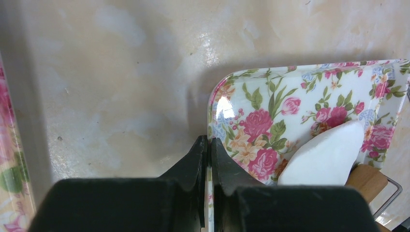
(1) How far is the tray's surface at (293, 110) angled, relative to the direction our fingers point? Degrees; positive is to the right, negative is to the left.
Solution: 25
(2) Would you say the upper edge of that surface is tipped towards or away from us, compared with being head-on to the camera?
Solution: towards
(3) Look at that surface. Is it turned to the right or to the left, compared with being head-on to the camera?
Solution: right
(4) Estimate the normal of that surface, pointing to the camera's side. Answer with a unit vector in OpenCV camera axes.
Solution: x=0.36, y=0.31, z=-0.88
